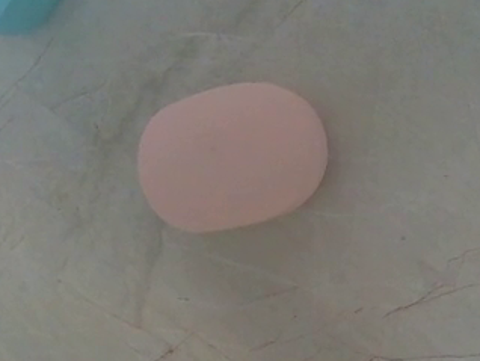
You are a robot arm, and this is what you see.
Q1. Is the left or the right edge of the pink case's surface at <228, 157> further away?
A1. Left

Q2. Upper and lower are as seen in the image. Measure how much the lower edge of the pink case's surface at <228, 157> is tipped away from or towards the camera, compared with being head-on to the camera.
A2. 4 degrees away

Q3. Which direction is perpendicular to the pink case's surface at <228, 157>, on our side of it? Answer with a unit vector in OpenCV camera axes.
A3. [-0.43, 0.09, -0.90]

